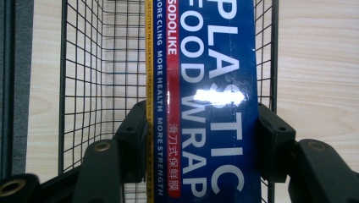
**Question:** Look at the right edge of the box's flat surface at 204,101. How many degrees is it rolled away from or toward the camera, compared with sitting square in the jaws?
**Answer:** away by 7°

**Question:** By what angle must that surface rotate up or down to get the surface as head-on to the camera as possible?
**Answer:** turn it down by 4°

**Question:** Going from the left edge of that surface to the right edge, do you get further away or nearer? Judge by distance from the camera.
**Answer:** further away

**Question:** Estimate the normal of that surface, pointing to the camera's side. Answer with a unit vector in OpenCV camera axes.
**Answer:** [0.11, -0.07, -0.99]

